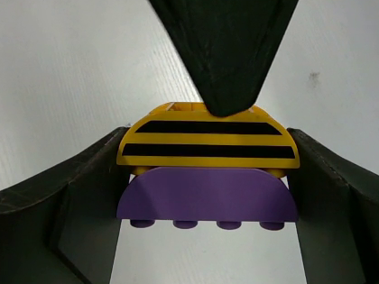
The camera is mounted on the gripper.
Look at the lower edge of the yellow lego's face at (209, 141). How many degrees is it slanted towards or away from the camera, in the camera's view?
Away by 3 degrees.
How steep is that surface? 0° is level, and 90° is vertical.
18 degrees.
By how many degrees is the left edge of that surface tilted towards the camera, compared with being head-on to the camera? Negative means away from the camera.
-2
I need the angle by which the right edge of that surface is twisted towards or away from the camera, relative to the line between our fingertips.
Towards by 1 degree.
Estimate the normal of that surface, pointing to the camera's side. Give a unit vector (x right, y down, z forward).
[-0.09, 0.05, -1.00]
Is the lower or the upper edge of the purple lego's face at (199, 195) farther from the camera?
Lower.
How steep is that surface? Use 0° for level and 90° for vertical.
28 degrees.
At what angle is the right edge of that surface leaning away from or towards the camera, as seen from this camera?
Towards by 3 degrees.
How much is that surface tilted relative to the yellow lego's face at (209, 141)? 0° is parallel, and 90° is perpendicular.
13 degrees.
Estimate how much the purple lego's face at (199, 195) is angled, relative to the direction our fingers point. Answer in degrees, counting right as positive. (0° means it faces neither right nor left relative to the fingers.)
-1
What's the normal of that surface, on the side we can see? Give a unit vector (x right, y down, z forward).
[-0.08, 0.27, -0.96]
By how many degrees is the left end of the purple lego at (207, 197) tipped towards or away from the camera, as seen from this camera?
Away by 3 degrees.
